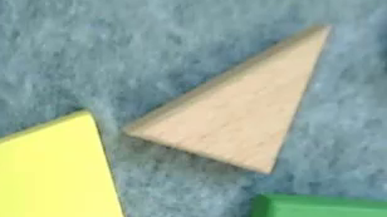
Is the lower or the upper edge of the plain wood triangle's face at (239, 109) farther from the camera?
lower

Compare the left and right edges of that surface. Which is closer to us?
left

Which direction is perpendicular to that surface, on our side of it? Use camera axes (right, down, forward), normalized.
(0.35, 0.13, -0.93)

